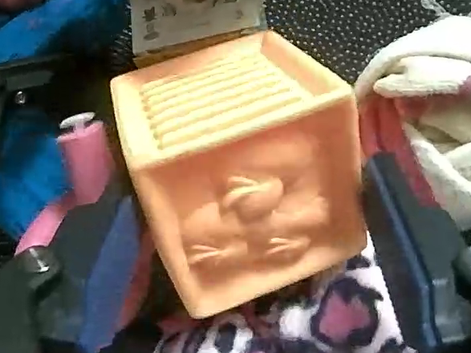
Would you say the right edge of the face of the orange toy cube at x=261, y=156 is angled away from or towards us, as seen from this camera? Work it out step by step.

Normal (right, down, forward): [0.21, 0.39, -0.90]
Result: Away from us.

